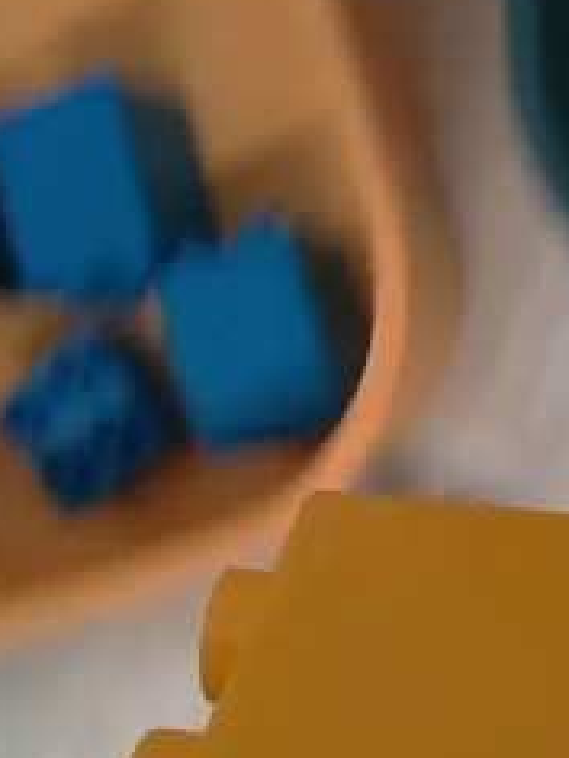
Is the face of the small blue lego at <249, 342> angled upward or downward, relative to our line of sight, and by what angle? up by 1°
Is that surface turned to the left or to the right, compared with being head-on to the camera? left
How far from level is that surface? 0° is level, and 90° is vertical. 2°
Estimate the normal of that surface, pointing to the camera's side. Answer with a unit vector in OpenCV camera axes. x=-0.43, y=0.01, z=-0.90
